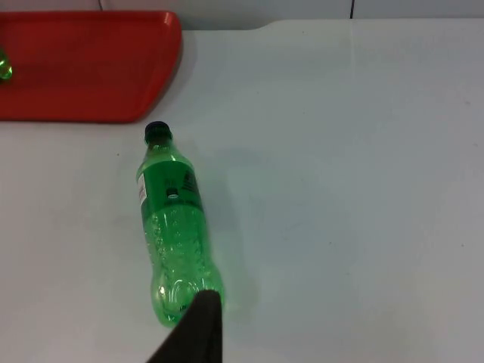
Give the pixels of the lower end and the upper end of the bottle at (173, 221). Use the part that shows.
(189, 322) and (156, 121)
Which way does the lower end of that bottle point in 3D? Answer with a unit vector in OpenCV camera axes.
x=0.22, y=0.67, z=-0.70
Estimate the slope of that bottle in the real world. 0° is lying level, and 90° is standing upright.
4 degrees
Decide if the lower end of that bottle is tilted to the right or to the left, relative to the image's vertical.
To the right
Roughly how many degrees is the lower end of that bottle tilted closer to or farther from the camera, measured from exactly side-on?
45 degrees closer to the camera
